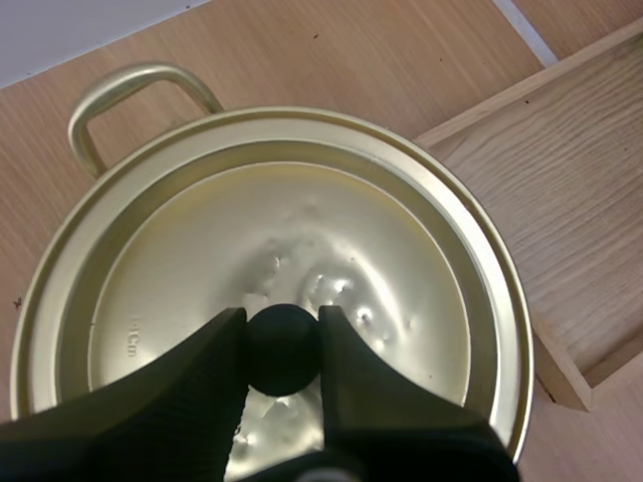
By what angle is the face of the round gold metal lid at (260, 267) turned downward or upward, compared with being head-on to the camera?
Up by 7°
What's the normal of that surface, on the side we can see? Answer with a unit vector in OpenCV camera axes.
(0.06, -0.19, -0.98)
